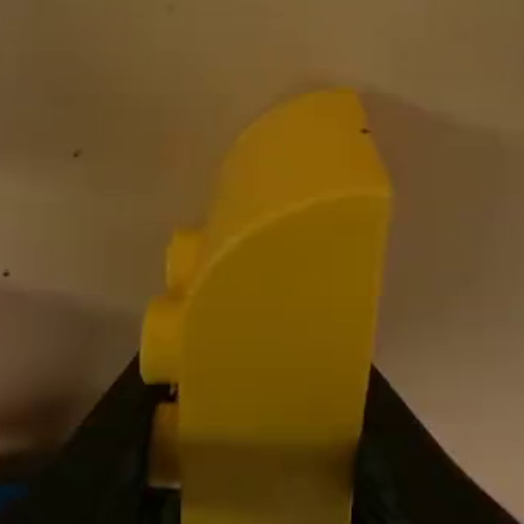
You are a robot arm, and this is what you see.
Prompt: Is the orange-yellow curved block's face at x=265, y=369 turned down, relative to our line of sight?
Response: yes

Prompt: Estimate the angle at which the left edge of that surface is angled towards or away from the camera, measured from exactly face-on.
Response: 3 degrees towards

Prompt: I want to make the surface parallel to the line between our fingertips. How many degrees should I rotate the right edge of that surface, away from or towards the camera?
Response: turn it 1 degree towards the camera

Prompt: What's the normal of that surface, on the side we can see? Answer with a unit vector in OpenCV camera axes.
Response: [0.04, 0.51, -0.86]

